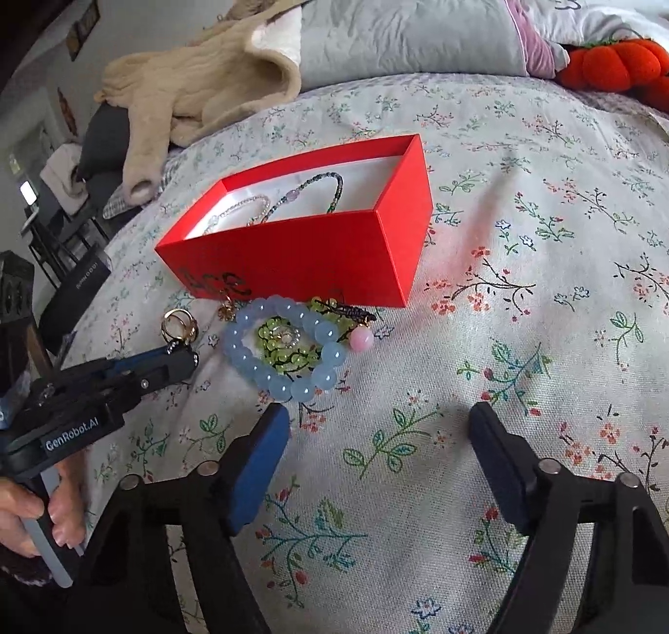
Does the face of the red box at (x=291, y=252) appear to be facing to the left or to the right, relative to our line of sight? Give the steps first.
Normal (right, down, forward): (-0.36, 0.79, -0.50)
Result: To the left
